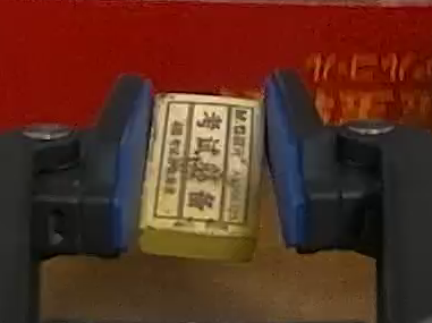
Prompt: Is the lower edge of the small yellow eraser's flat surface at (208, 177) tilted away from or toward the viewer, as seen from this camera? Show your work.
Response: Normal (right, down, forward): x=0.01, y=-0.53, z=-0.85
Result: toward the viewer

